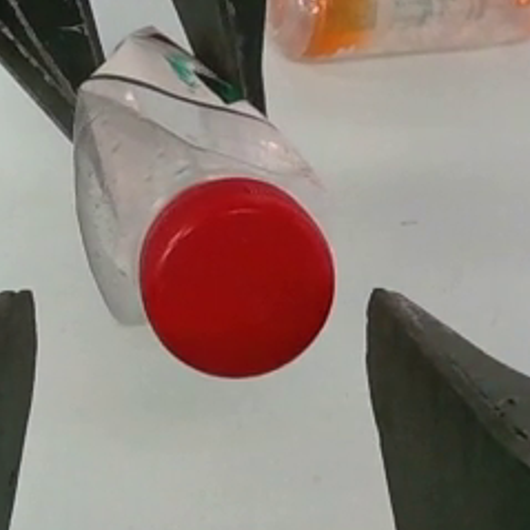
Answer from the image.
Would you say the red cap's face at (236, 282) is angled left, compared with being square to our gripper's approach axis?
No.
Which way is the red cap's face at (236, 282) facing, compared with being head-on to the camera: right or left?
Right.
